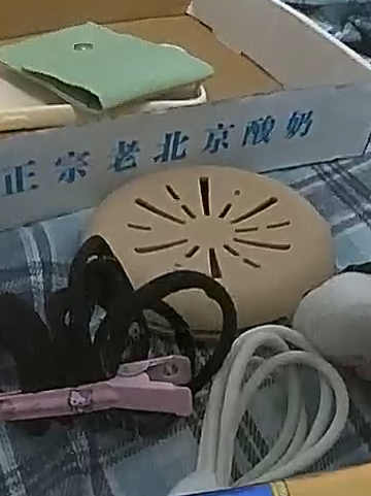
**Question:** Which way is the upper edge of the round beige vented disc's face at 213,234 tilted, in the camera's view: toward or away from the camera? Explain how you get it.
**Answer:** Normal (right, down, forward): [0.03, -0.79, -0.62]
Result: away from the camera

